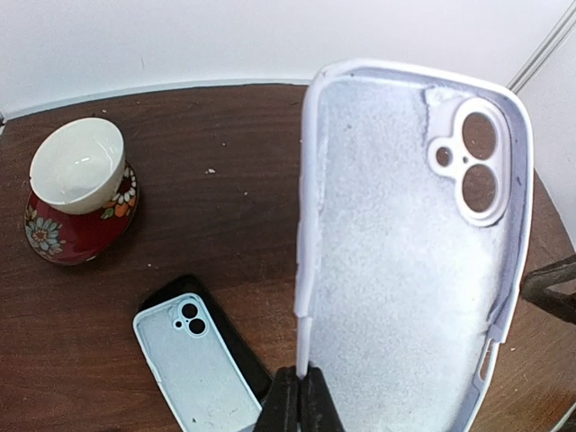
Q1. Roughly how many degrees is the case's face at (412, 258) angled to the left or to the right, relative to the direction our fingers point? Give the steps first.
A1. Normal (right, down, forward): x=-0.02, y=0.14, z=-0.99
Fingers: x=0.03, y=-0.38, z=0.92
Result: right by 1°

